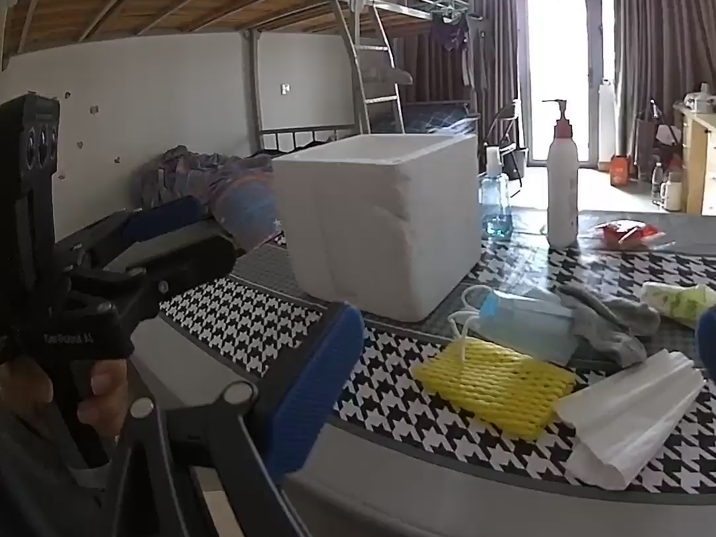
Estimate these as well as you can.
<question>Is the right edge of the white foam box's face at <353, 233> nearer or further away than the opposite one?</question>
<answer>Nearer.</answer>
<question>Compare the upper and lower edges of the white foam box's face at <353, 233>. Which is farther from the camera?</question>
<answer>The lower edge.</answer>
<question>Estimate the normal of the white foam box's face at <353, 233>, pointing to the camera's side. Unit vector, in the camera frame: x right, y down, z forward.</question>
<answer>x=-0.59, y=0.42, z=-0.68</answer>
